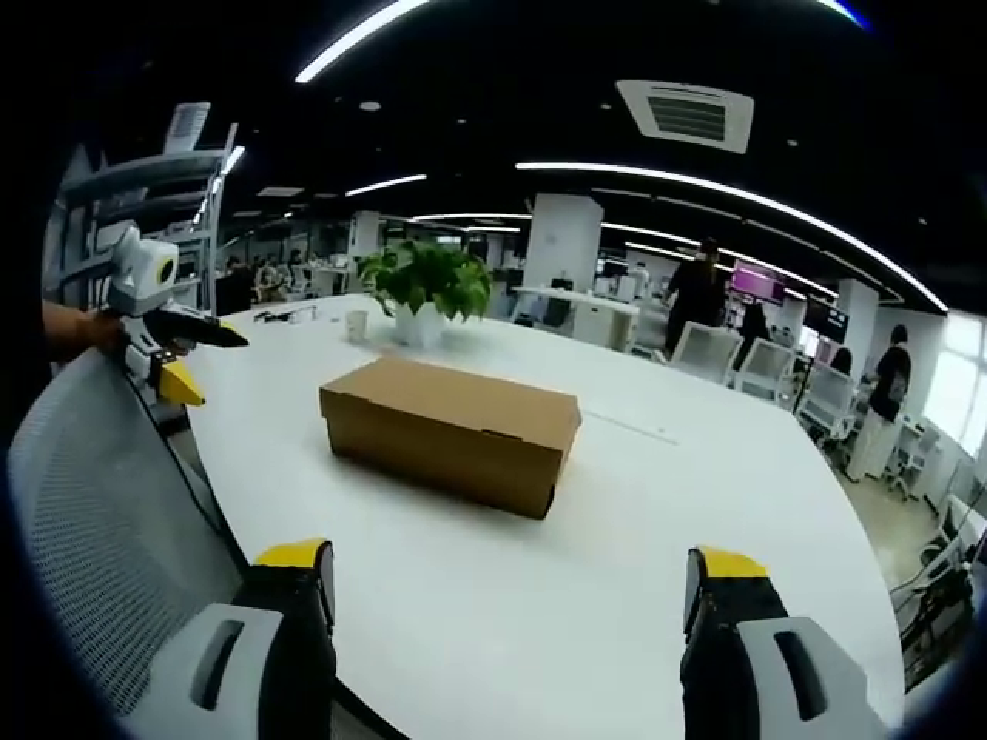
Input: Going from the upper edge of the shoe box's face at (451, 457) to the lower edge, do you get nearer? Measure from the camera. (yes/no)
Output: no
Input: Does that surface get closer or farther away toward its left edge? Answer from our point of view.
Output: farther away
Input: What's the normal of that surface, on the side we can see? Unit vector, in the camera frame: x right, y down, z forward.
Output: x=-0.31, y=0.31, z=-0.90
